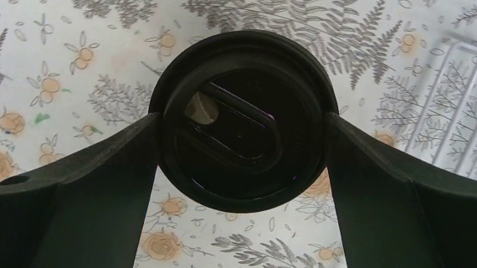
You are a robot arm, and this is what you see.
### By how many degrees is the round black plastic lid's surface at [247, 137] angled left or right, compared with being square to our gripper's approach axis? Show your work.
Normal (right, down, forward): [-0.10, 0.37, -0.92]
Fingers: [0.02, -0.86, 0.51]
Result: left by 6 deg

